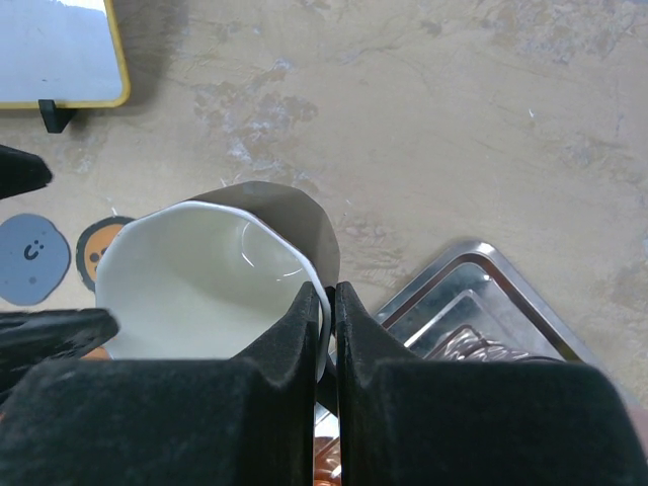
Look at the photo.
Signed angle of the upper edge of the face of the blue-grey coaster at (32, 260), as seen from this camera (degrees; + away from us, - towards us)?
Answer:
6
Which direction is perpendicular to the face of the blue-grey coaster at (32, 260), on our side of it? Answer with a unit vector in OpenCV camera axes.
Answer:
[-0.03, -0.12, -0.99]
